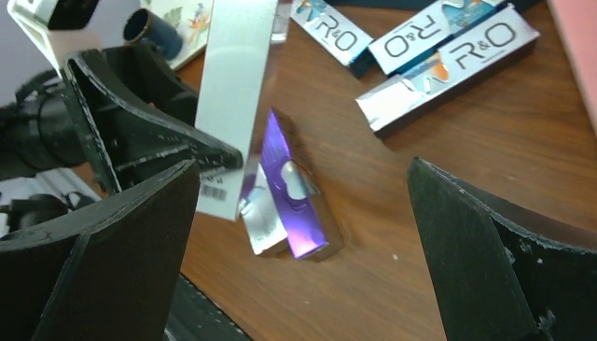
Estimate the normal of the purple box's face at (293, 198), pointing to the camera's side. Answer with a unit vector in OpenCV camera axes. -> x=-0.49, y=-0.23, z=-0.84
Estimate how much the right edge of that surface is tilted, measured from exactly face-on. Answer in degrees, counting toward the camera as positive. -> 31
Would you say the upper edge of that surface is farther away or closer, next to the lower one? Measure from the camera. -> farther away
